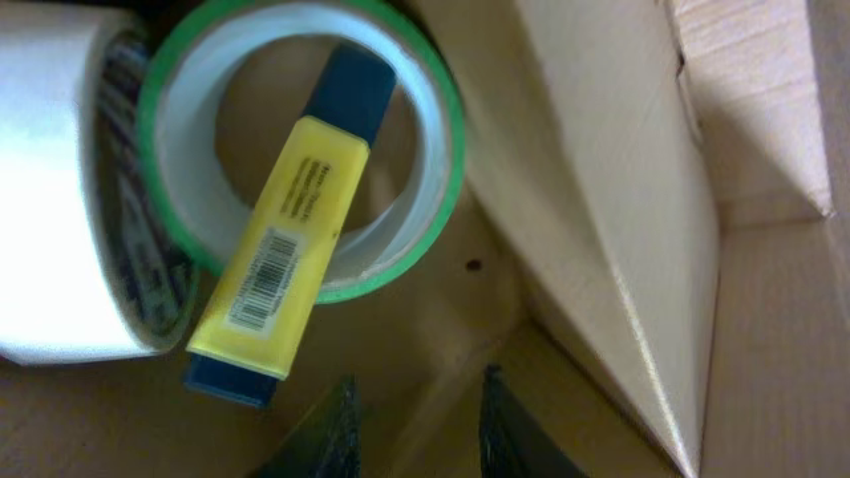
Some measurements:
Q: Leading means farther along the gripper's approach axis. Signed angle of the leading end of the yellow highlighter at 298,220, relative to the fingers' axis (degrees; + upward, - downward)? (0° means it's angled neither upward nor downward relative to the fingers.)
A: 41
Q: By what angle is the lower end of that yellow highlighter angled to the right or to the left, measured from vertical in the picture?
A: 23 degrees left
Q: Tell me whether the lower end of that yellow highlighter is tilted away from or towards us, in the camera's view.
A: towards
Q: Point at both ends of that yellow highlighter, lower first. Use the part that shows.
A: 222,397 and 370,54
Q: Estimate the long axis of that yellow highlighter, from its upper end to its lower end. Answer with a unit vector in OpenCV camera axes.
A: (-0.26, 0.88, -0.39)
